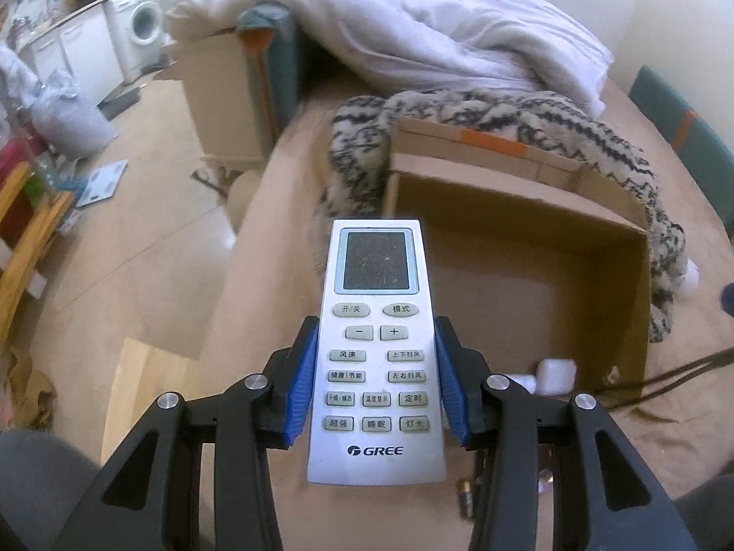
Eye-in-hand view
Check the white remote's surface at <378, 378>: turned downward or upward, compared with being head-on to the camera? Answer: up
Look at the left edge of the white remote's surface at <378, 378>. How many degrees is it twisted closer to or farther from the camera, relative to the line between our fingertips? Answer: 0 degrees
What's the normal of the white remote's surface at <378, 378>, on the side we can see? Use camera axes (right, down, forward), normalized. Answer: [-0.02, -0.59, -0.80]
